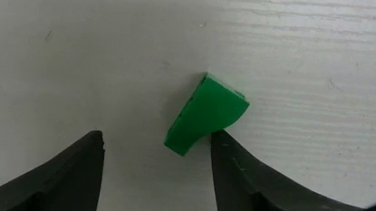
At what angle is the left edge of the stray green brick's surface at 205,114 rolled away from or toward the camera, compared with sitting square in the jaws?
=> 5 deg away from the camera
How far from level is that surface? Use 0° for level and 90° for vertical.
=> 5 deg
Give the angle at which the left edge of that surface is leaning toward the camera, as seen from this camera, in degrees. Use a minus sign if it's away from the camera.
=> 0
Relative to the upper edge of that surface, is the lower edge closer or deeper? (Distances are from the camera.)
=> deeper
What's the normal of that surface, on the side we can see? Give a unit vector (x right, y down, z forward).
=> (-0.04, 0.30, -0.95)
